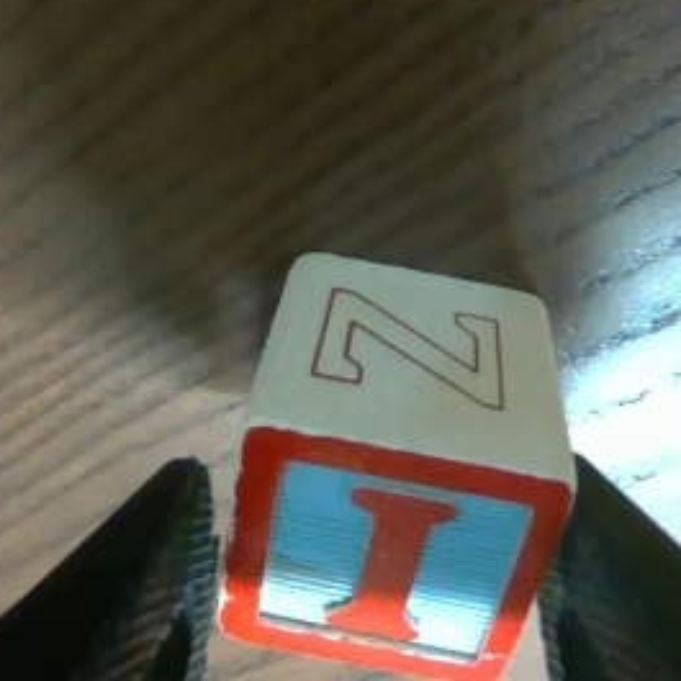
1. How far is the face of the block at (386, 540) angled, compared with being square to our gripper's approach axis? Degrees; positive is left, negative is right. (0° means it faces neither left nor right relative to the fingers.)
6
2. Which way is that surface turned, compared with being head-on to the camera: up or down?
down
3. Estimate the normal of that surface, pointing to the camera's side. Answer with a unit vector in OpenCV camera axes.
(-0.13, 0.54, -0.83)
